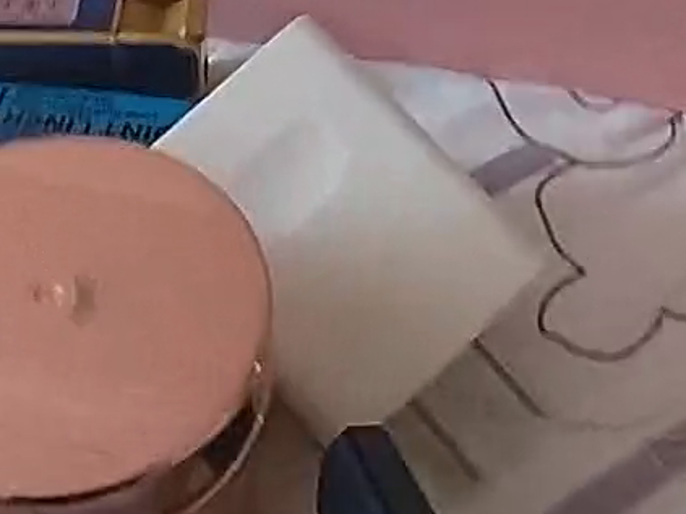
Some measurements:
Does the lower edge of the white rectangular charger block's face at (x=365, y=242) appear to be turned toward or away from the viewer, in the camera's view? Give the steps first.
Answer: Normal (right, down, forward): [0.07, -0.18, -0.98]
Result: Toward
